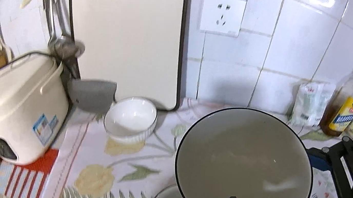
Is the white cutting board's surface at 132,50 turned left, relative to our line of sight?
yes

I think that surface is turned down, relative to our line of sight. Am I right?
yes

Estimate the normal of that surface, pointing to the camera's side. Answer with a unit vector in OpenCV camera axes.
x=-0.14, y=0.50, z=-0.86

